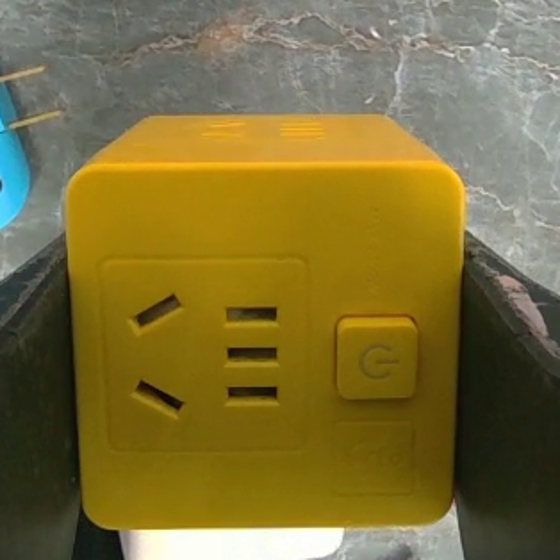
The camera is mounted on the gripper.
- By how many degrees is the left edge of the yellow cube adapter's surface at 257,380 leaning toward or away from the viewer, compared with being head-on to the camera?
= away from the viewer by 2 degrees
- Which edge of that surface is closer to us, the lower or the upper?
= the upper edge
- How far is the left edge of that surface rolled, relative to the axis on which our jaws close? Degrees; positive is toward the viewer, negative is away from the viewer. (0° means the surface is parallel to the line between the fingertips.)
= -1
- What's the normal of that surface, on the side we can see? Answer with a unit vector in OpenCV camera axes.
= (0.00, 0.32, -0.95)
